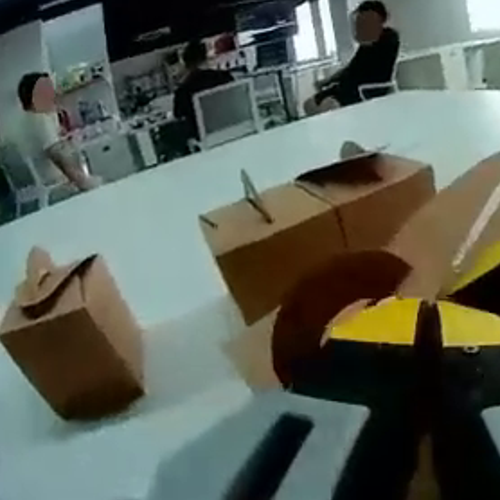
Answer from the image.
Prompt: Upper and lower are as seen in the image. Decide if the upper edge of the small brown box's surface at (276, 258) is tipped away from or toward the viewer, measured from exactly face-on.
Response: toward

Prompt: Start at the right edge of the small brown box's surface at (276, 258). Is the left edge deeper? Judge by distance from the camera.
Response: no

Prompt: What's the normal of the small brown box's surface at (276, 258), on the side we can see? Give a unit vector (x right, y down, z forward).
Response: x=0.23, y=0.34, z=-0.91

